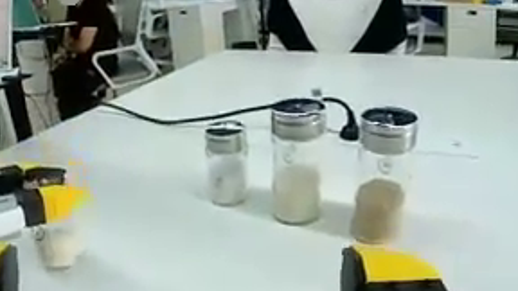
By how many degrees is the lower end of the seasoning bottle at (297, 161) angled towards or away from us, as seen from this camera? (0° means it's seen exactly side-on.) away by 30°
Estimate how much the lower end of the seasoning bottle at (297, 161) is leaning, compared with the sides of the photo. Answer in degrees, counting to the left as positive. 1
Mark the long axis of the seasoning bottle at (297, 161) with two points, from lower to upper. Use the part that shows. (294, 223) and (297, 99)
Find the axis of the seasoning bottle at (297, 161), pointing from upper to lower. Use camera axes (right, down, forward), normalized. [0.03, 0.90, 0.44]
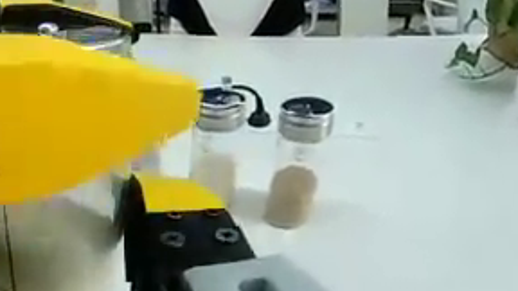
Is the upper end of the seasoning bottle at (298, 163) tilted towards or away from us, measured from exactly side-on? towards
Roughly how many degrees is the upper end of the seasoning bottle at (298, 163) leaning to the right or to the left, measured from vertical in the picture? right by 12°
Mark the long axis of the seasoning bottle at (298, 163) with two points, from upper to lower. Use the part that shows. (309, 97) and (282, 228)
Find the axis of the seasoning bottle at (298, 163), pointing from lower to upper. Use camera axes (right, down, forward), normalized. [0.09, -0.88, -0.47]
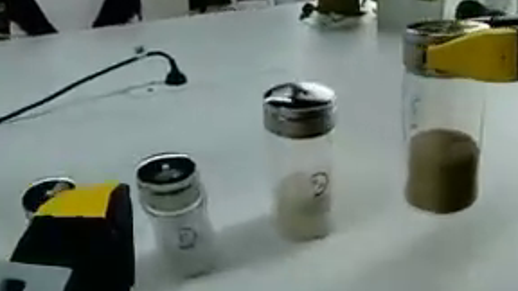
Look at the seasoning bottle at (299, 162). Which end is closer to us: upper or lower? upper
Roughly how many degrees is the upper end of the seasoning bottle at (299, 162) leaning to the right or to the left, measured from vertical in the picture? left by 2°
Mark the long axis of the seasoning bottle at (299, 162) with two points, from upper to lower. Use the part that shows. (297, 83) and (303, 239)
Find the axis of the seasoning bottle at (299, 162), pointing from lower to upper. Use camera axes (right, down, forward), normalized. [-0.06, -0.88, -0.47]
